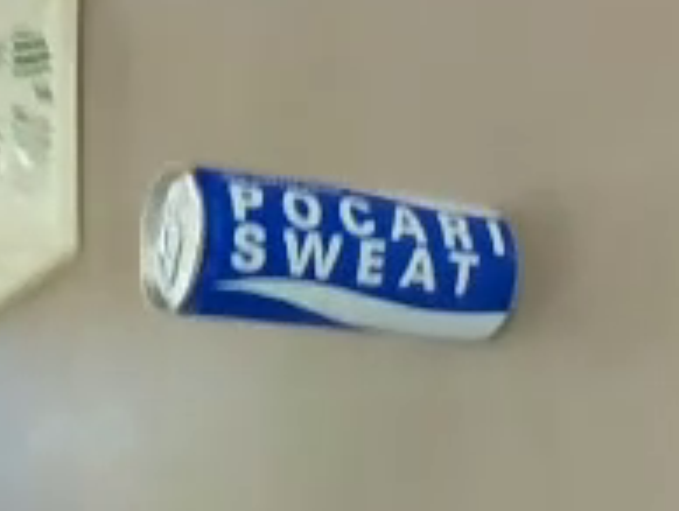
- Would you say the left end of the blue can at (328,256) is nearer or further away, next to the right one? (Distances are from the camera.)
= nearer
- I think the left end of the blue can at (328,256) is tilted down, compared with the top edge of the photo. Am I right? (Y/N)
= N
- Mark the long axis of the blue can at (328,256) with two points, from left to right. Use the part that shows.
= (142,229) and (515,288)
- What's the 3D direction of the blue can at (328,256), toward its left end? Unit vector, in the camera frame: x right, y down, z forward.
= [-0.86, -0.13, -0.50]
